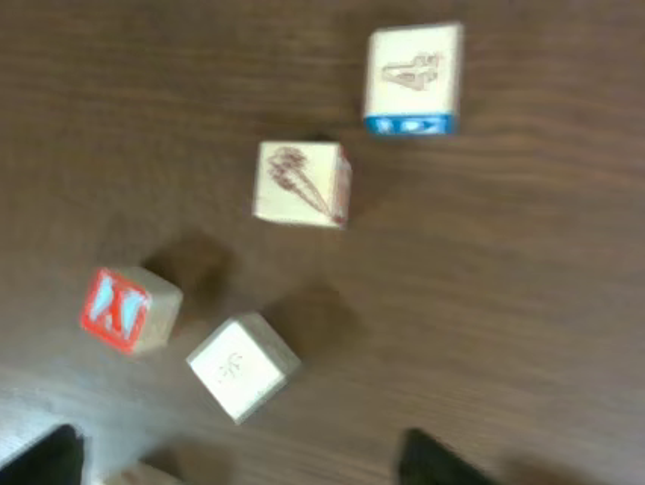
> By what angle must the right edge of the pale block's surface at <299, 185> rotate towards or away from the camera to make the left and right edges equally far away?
Turn it 15° away from the camera
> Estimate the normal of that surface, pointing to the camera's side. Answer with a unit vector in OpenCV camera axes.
(-0.21, -0.01, -0.98)
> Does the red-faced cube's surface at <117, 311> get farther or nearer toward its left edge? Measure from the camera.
Farther
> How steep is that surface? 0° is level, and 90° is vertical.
1°
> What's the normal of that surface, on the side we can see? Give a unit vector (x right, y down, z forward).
(-0.18, -0.04, -0.98)
